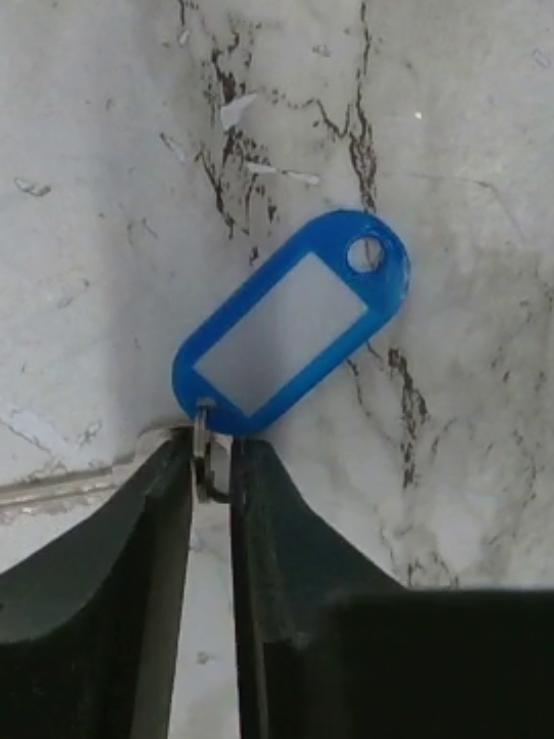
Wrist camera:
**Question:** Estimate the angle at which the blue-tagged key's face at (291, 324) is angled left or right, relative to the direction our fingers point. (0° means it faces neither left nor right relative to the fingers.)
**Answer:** left by 3°

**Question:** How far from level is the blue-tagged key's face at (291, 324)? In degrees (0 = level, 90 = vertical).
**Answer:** 2°

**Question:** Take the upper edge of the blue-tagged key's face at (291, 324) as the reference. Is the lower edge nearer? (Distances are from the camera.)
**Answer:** no

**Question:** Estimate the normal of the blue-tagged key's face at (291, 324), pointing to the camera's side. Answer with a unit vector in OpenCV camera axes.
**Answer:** [-0.01, 0.45, -0.89]

